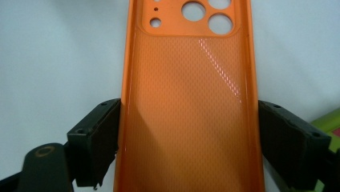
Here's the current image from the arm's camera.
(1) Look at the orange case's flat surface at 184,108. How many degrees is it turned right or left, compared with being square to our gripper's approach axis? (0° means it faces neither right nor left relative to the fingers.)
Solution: 2 deg left.
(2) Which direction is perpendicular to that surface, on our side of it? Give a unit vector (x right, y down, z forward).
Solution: (-0.02, -0.20, -0.98)
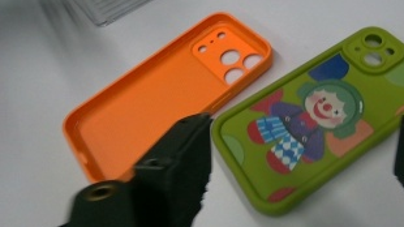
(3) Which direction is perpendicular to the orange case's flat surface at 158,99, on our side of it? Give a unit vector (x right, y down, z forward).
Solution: (-0.33, -0.49, -0.81)
